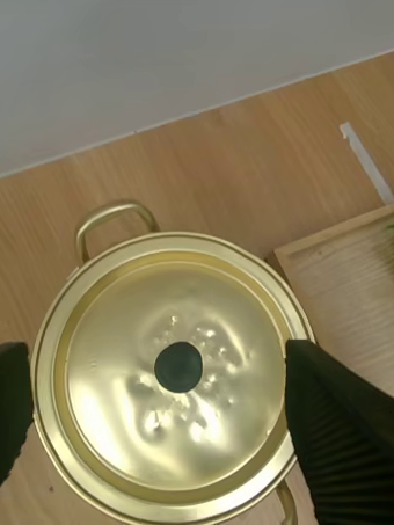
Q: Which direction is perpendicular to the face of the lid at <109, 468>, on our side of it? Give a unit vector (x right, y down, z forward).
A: (0.06, -0.27, -0.96)
